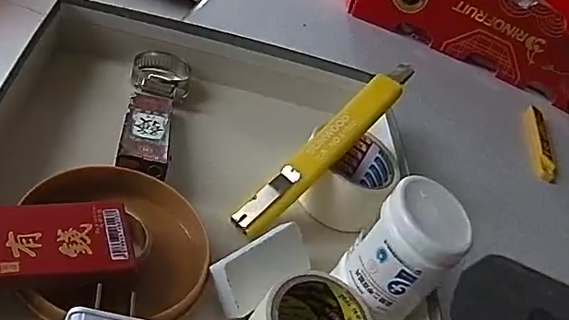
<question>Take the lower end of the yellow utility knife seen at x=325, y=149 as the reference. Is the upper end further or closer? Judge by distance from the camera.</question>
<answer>further</answer>
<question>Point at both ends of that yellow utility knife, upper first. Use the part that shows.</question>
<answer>x=406, y=63 and x=240, y=231</answer>
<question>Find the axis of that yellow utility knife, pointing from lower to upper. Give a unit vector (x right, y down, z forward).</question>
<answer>x=0.70, y=-0.65, z=0.30</answer>
